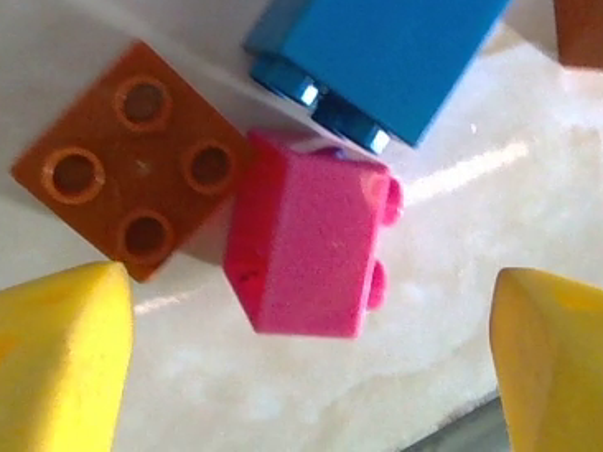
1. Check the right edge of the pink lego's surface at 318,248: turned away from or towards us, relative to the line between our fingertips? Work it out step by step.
Normal (right, down, forward): x=0.22, y=0.28, z=-0.93
Line between the fingertips: x=1.00, y=0.01, z=-0.01
Result: away
